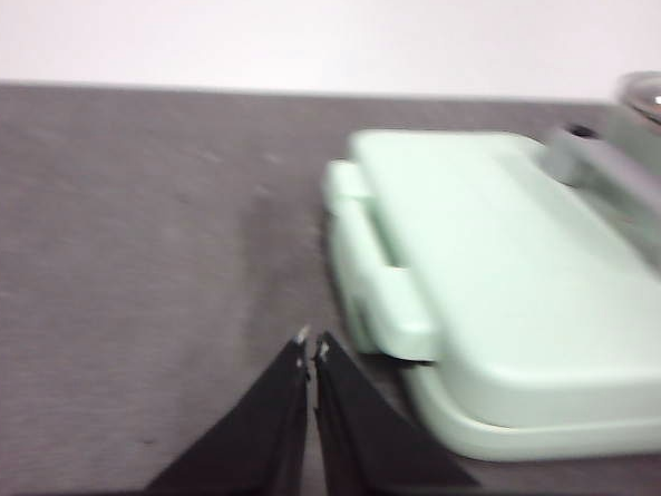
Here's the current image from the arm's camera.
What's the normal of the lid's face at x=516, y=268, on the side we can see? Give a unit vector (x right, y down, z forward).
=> [0.10, -0.80, -0.60]
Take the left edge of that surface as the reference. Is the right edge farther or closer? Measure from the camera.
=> Farther
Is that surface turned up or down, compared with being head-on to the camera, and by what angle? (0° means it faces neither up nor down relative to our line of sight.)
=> 54 degrees up
